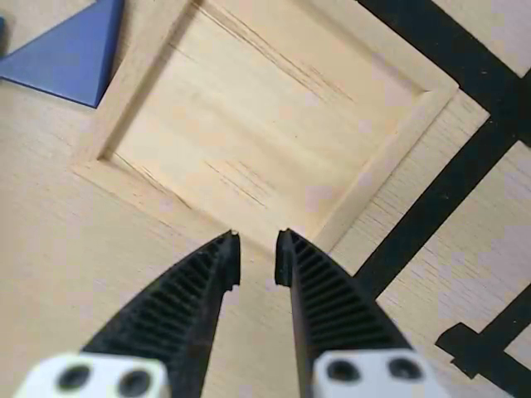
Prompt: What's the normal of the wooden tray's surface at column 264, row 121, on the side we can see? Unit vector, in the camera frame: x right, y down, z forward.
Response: (0.03, 0.31, -0.95)

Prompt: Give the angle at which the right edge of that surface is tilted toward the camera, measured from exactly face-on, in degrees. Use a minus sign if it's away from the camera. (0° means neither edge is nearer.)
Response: -1

